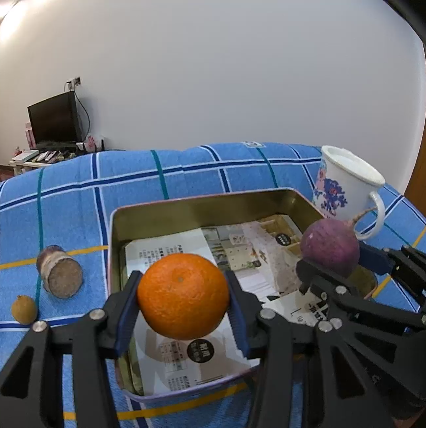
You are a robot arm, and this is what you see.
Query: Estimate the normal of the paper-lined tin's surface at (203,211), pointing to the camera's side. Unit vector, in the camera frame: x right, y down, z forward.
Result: [0.36, 0.63, -0.69]
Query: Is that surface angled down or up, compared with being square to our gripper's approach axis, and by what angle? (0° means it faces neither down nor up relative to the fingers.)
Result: 28° down.
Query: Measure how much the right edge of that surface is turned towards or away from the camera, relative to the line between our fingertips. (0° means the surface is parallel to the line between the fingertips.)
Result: 14° away from the camera.
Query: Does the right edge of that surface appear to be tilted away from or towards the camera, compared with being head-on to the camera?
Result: Away from the camera.
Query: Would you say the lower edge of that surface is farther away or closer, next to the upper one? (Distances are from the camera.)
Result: Farther away.
